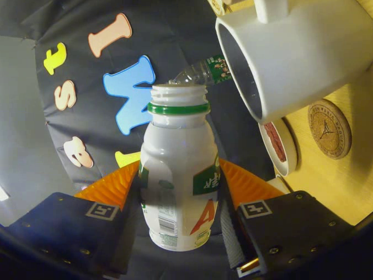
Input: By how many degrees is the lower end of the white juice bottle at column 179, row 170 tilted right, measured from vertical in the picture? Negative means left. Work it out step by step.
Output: Ends: lower column 178, row 251; upper column 180, row 84
Result: -1
